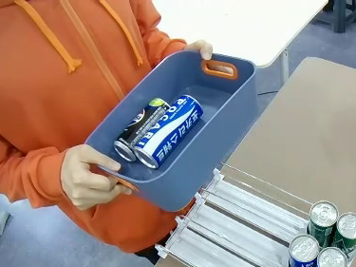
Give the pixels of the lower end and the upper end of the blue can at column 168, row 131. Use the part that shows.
column 142, row 162 and column 196, row 100
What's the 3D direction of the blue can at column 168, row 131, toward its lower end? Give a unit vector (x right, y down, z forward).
(-0.58, 0.70, -0.42)
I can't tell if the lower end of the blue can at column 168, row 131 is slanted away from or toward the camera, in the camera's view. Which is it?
Toward
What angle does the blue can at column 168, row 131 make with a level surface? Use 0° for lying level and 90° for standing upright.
0 degrees
